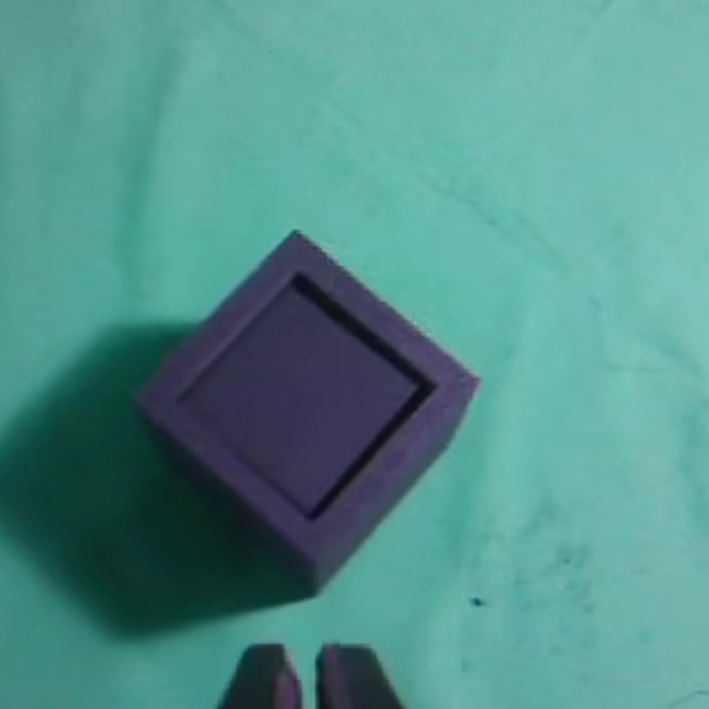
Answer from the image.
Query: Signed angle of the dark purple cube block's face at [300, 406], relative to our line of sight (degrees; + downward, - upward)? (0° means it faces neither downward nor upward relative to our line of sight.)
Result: -19
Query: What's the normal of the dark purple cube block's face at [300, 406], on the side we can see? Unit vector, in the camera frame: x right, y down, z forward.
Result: (0.08, -0.38, -0.92)
